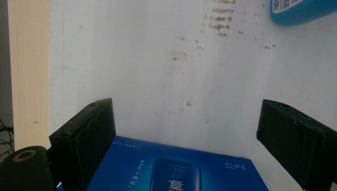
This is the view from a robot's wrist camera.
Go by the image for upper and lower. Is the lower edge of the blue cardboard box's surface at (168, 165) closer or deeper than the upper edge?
closer

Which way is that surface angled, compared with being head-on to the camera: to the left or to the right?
right

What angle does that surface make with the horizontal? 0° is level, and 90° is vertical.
90 degrees

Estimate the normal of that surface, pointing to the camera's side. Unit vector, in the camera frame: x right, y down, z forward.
x=0.14, y=-0.97, z=-0.22

